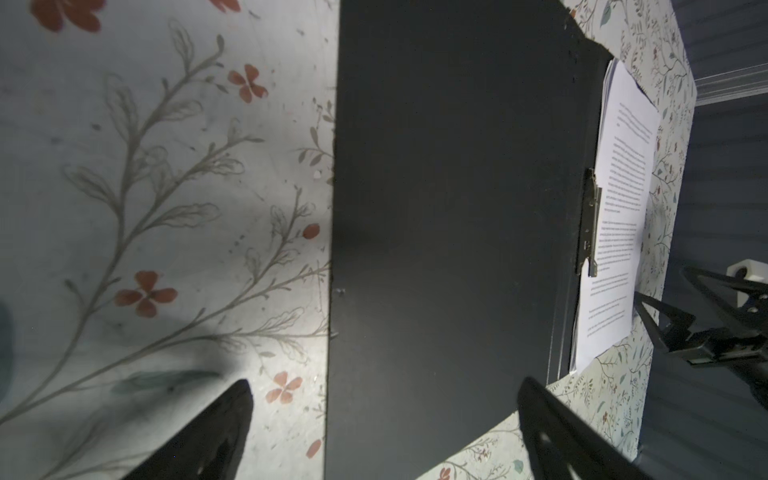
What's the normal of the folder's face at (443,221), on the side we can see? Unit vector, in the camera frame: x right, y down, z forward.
(0.57, 0.11, -0.82)

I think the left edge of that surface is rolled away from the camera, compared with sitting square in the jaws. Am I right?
no

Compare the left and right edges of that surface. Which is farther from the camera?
the right edge

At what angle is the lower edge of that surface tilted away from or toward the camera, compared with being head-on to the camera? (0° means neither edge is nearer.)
5° away from the camera

